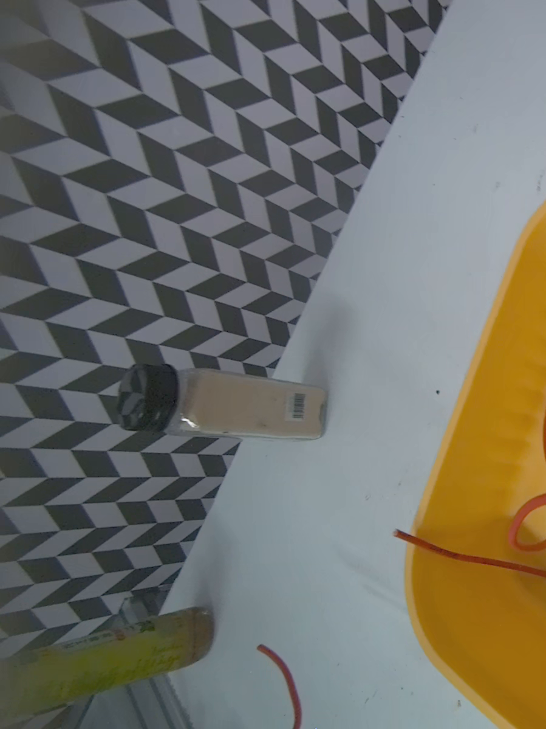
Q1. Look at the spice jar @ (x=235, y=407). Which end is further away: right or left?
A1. Right.

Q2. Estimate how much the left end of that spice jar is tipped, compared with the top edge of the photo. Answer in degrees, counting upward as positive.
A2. 7

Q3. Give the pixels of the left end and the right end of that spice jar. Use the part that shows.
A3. (x=118, y=393) and (x=325, y=418)

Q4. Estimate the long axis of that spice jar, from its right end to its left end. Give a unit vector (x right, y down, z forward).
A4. (-0.88, -0.23, -0.41)

